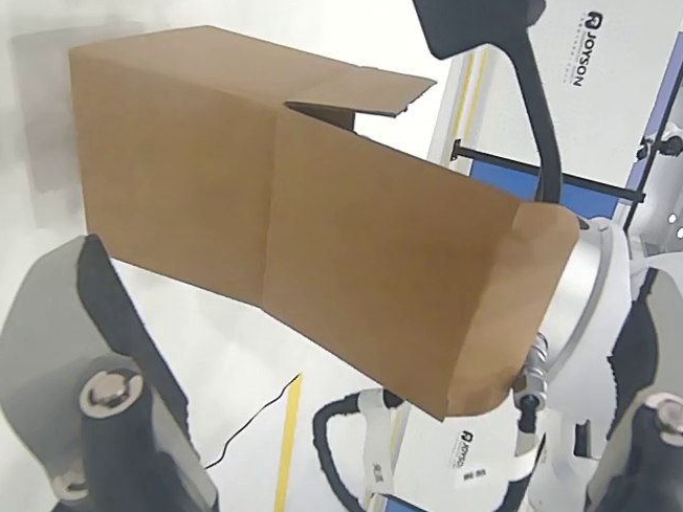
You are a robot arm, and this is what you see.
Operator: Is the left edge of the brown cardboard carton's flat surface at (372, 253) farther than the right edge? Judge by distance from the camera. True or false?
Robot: True.
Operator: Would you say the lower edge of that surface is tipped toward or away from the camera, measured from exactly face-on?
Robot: Away.
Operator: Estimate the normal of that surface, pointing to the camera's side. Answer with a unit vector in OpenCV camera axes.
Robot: [-0.57, 0.33, -0.75]
